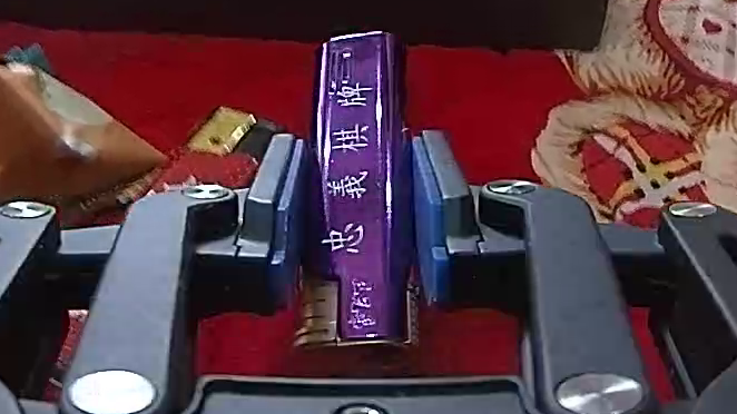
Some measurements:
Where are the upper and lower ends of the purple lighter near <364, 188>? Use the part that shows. <360, 33> and <368, 343>
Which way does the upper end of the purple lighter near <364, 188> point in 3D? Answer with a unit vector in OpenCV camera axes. x=-0.02, y=-0.75, z=0.66
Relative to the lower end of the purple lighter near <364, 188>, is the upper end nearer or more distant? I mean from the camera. more distant
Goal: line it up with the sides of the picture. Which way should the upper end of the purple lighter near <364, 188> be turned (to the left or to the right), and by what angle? turn it 1 degree right
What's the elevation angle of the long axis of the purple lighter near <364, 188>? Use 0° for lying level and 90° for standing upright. 1 degree
